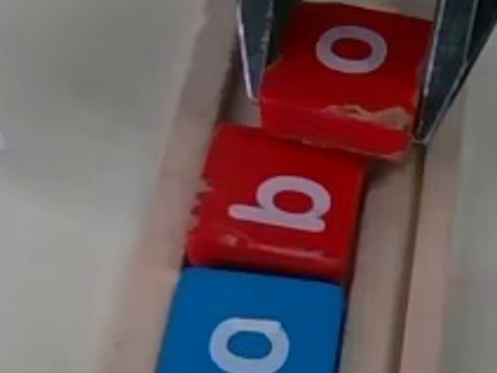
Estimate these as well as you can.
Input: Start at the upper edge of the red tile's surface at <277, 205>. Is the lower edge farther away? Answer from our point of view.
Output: no
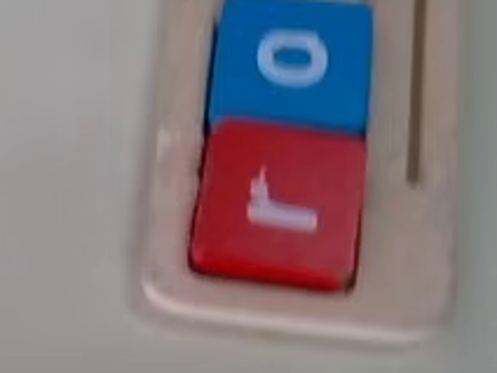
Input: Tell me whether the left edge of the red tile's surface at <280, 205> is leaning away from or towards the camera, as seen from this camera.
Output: towards
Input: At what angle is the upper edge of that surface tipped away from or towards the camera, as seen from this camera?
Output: 26 degrees away
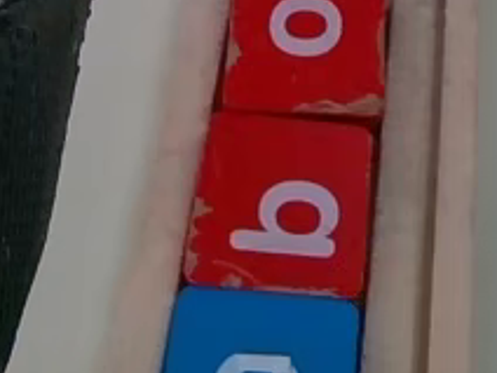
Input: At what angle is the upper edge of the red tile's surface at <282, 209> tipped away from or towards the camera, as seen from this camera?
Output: 17 degrees away
